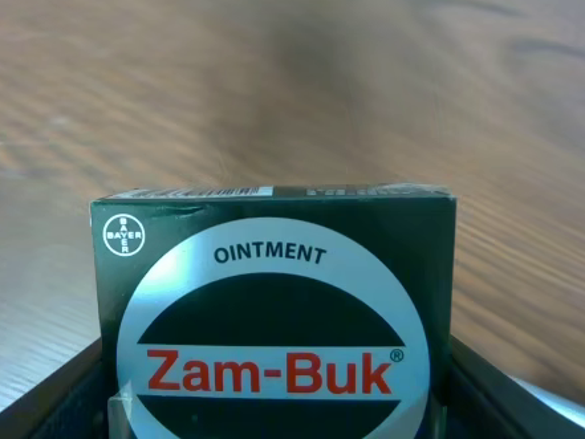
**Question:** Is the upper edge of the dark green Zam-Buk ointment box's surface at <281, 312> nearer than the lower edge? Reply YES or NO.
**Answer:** YES

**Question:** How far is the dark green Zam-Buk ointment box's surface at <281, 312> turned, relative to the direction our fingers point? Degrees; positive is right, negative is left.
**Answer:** -4

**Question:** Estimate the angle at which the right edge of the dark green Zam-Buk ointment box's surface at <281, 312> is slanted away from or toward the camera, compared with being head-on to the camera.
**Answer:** Toward the camera by 1 deg.

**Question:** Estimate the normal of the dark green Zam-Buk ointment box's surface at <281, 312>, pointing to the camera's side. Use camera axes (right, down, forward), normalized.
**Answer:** (0.00, 0.11, -0.99)

